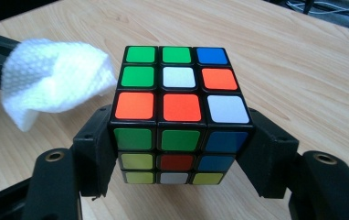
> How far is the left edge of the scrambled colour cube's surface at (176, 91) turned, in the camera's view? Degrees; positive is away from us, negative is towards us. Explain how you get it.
Normal (right, down, forward): [0.08, -0.63, -0.77]
Result: -7
